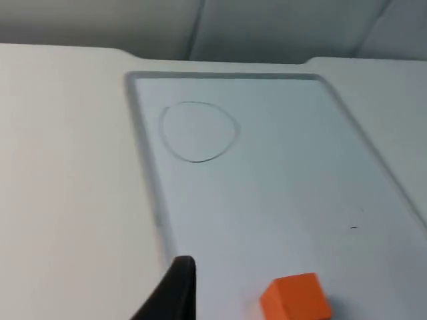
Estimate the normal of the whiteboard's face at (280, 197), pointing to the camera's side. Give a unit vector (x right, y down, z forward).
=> (0.23, -0.67, -0.70)
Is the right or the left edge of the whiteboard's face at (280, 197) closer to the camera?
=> Left
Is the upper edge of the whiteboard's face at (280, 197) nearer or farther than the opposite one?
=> Farther
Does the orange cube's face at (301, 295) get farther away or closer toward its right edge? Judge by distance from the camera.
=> Farther away
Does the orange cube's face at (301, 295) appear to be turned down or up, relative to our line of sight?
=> Up
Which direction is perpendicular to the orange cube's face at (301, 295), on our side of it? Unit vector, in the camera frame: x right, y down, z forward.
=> (0.20, -0.68, -0.70)
